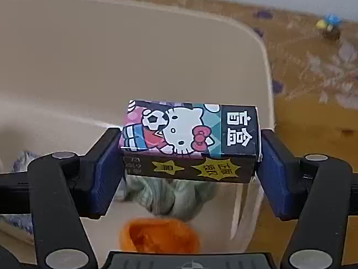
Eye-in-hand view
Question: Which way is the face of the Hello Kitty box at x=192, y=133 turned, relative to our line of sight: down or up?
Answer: up

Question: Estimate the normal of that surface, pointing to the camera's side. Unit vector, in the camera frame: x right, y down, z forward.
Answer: x=0.00, y=-0.56, z=-0.83

